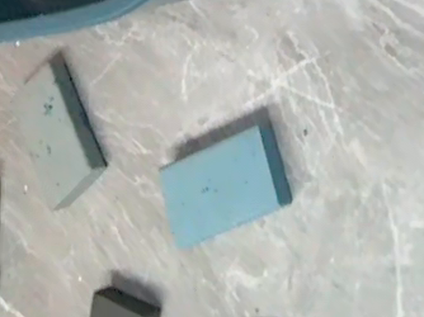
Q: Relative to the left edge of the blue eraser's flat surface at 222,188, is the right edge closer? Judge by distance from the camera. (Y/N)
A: Y
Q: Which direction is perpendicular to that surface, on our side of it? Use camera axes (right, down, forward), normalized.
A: (-0.56, 0.09, -0.82)
